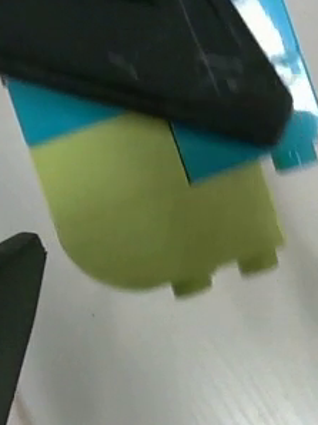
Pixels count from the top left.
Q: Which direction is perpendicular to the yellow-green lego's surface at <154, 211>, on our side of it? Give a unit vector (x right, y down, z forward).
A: [-0.12, 0.14, -0.98]
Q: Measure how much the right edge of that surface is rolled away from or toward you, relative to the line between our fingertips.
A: Toward me by 2 deg.
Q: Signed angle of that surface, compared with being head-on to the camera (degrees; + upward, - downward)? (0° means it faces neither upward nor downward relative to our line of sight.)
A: -8
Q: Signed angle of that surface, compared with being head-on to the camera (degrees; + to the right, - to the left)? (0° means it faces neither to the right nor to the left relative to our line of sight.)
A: -8
